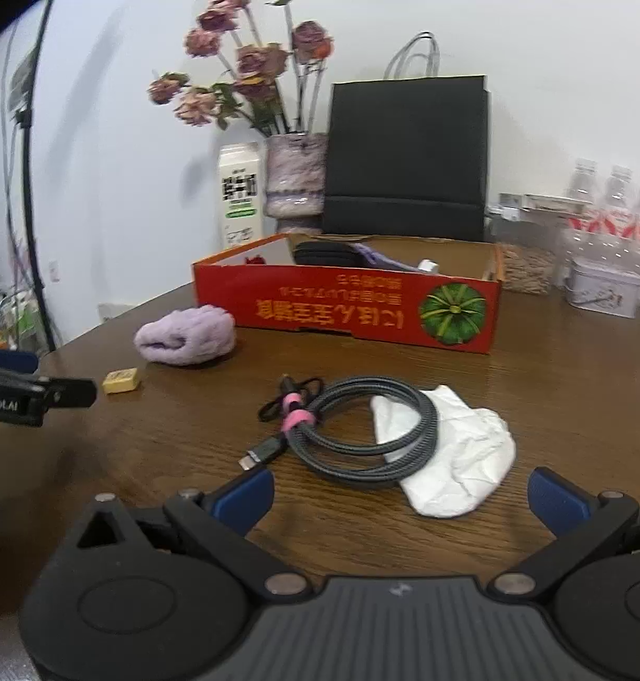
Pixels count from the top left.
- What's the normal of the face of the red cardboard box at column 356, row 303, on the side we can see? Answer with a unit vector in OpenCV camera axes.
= x=-0.39, y=0.42, z=-0.82
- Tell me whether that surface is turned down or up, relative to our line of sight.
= Down.
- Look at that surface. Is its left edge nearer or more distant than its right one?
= More distant.
